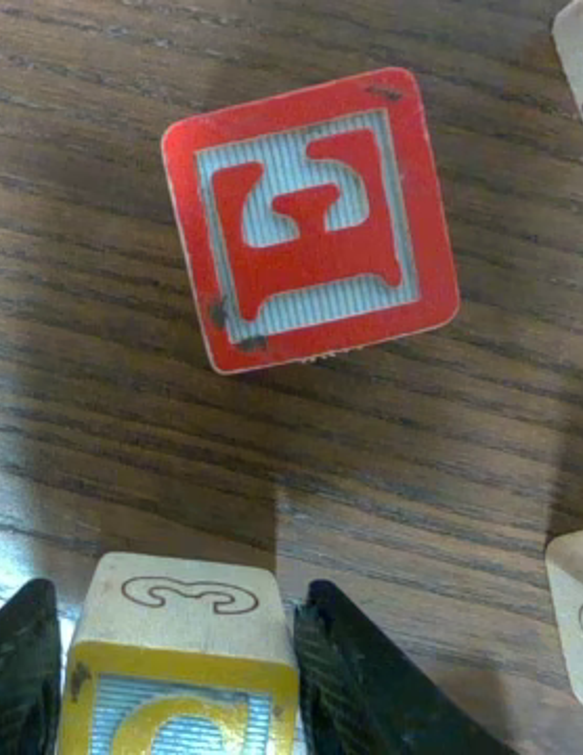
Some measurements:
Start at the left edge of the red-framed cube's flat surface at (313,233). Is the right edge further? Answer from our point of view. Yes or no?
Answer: yes
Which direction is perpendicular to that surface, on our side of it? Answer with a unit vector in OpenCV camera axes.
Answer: x=0.12, y=0.11, z=-0.99
